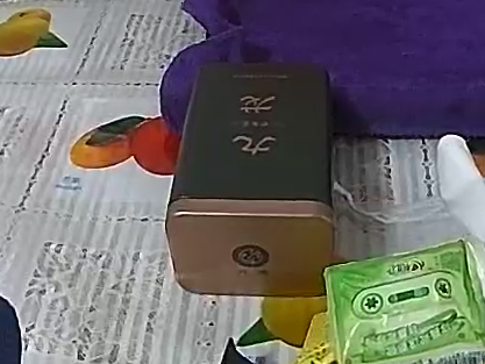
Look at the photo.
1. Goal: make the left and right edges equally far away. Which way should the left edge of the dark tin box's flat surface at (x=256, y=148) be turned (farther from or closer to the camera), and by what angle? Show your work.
Normal (right, down, forward): (-0.06, -0.69, -0.72)
Result: Turn it 4 deg closer to the camera
